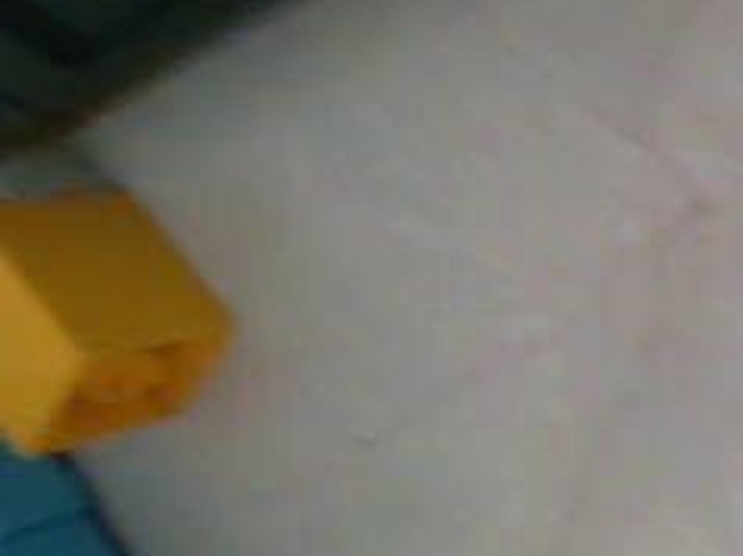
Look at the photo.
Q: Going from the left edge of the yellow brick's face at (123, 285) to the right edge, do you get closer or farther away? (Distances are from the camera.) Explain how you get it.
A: Normal (right, down, forward): x=0.43, y=-0.65, z=-0.63
Result: farther away
